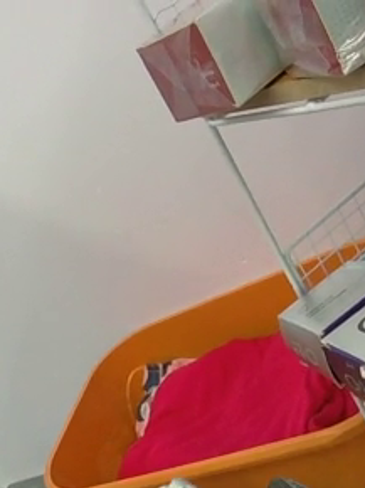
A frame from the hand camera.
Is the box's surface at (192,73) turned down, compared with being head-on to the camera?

Yes

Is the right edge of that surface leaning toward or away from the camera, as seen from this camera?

Toward

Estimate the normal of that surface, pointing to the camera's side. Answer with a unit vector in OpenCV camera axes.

x=-0.70, y=0.61, z=-0.38

